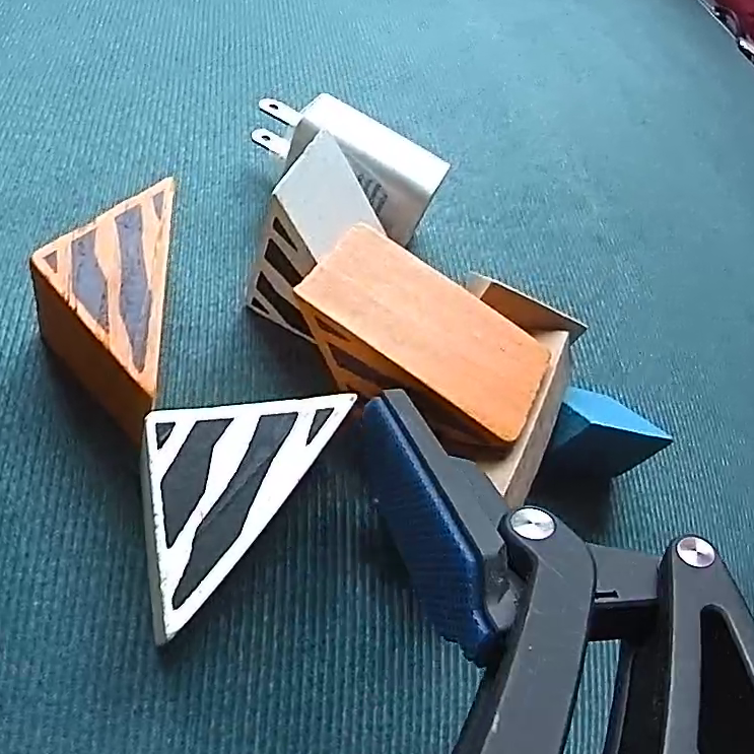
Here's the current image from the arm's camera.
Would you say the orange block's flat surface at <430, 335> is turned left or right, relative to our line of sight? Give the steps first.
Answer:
Normal (right, down, forward): (0.34, -0.46, -0.82)
Result: Right
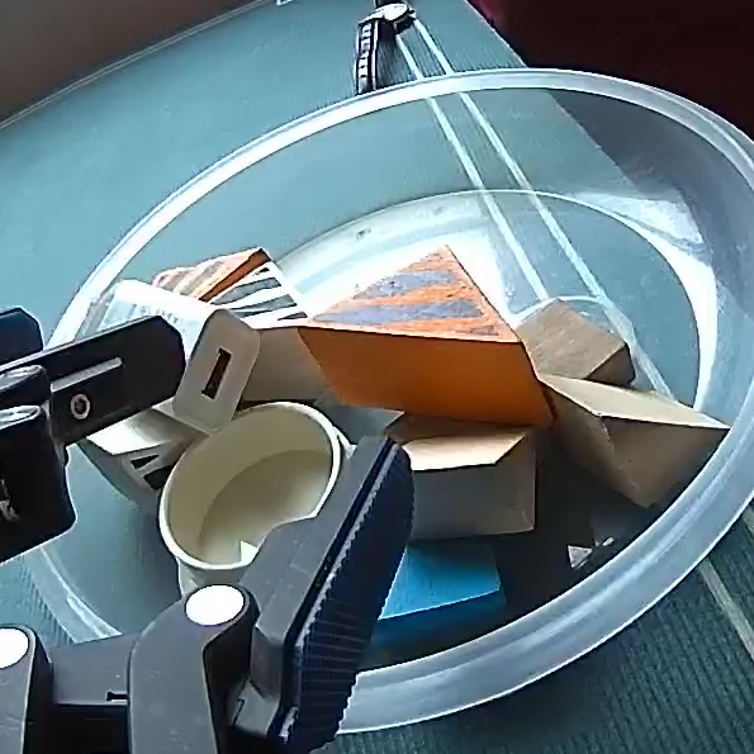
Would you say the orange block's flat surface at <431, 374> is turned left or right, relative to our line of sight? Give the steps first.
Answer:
Normal (right, down, forward): (-0.41, 0.75, -0.52)
Result: Left
